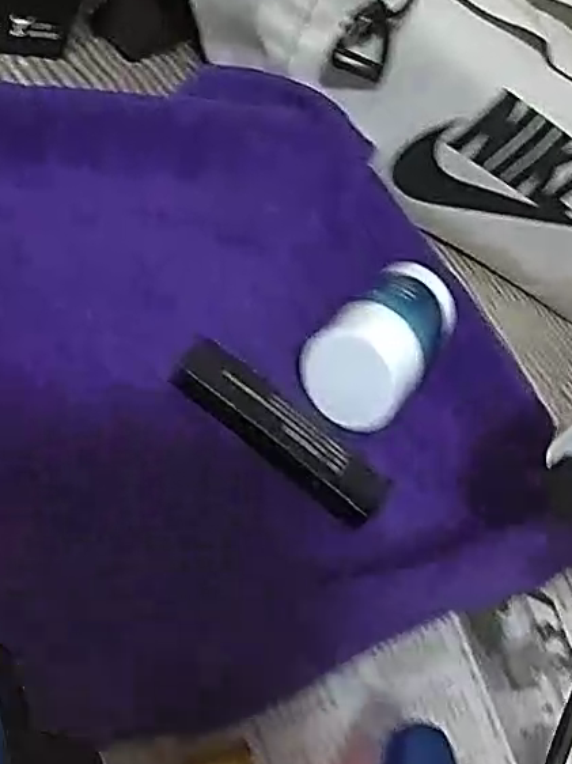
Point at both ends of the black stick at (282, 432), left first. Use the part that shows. (185, 354) and (376, 513)
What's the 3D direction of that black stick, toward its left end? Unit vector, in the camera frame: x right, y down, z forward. x=-0.79, y=-0.61, z=-0.05
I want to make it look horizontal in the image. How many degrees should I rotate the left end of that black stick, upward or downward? turn it down by 40°
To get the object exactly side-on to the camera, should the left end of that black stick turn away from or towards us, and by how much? turn it away from us by 5°
